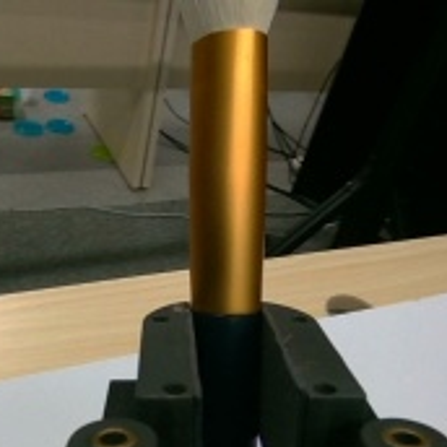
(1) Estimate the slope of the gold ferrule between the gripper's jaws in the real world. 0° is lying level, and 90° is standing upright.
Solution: 53°
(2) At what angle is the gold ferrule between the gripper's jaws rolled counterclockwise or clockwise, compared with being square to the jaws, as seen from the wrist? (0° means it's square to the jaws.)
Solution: 1° counterclockwise
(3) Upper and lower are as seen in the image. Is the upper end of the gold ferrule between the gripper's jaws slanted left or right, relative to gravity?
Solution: left
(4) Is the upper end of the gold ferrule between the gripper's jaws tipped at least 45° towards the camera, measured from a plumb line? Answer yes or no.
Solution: no
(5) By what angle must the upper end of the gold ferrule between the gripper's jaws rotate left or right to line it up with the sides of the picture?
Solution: 0°
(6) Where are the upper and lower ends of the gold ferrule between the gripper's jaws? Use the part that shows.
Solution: [229, 30] and [229, 313]
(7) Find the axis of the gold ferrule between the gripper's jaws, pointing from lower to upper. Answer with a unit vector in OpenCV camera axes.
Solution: x=-0.01, y=-1.00, z=0.01
